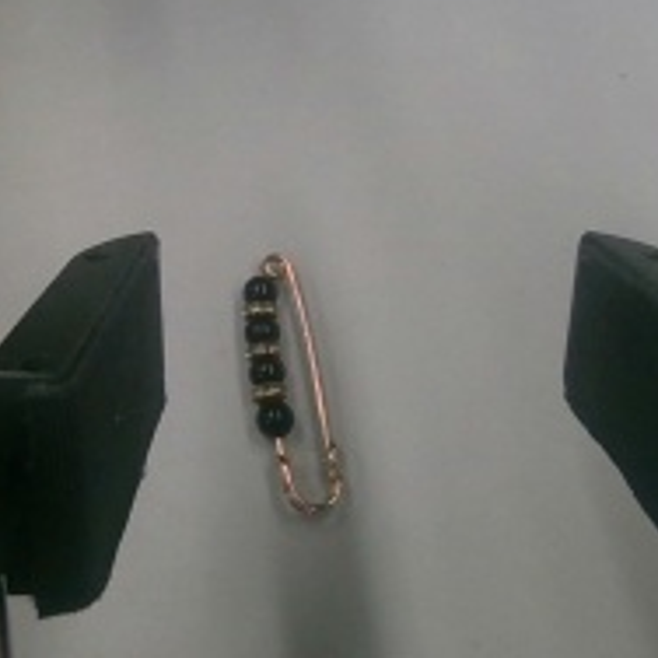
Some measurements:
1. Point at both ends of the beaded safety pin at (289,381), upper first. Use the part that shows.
(264,255) and (315,514)
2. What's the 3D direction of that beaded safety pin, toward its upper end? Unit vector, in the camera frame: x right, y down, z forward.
(-0.21, -0.94, 0.29)
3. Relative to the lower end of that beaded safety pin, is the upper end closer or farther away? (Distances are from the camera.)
farther away
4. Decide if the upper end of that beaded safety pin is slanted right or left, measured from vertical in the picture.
left
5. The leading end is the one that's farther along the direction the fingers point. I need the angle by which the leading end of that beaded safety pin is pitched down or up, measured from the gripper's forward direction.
up by 48°
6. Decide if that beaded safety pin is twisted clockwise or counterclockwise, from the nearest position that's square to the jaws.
counterclockwise
